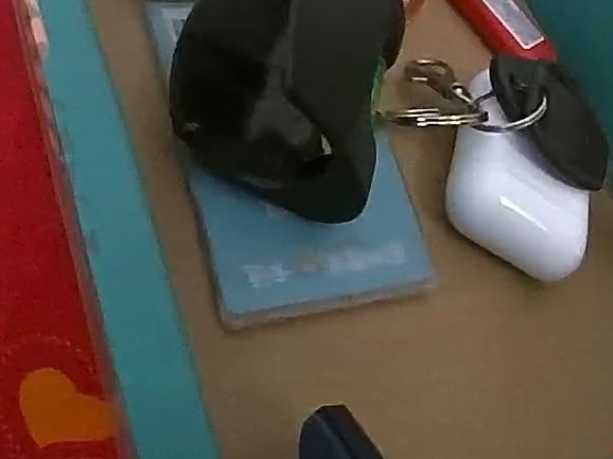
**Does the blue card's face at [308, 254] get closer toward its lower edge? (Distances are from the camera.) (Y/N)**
Y

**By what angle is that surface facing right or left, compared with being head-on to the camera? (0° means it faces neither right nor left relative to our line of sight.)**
right by 22°

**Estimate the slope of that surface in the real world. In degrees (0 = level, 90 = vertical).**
0°

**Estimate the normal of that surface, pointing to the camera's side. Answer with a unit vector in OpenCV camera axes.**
x=0.34, y=-0.39, z=-0.86

